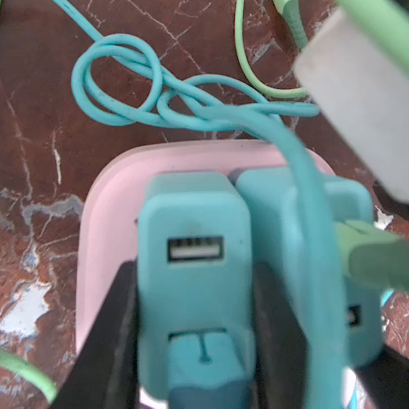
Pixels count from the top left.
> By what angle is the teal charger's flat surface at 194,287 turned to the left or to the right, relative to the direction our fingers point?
To the right by 7°
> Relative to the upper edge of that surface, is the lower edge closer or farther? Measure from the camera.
Farther
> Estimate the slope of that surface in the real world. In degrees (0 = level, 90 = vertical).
3°
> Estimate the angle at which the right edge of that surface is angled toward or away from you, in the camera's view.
Away from me by 6°
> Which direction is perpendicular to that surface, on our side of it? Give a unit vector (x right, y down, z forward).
[0.12, 0.12, -0.99]
